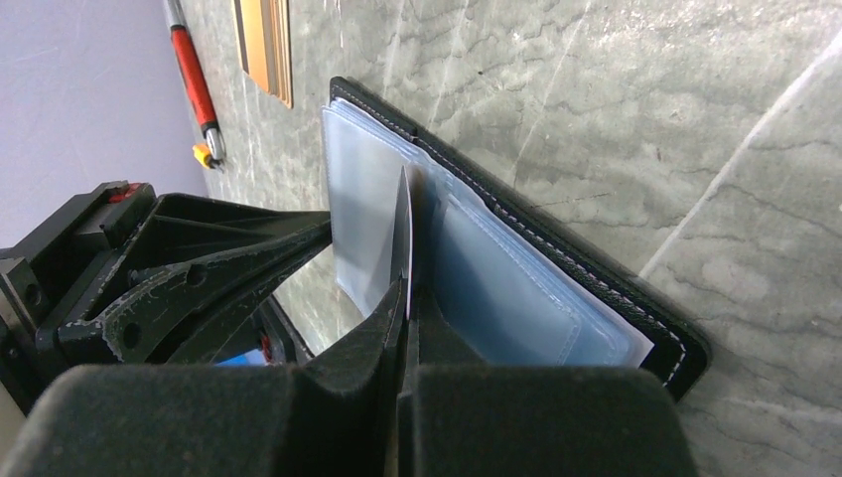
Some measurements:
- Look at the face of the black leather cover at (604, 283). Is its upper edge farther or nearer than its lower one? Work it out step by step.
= Normal (right, down, forward): x=-0.78, y=0.09, z=-0.62
Result: nearer
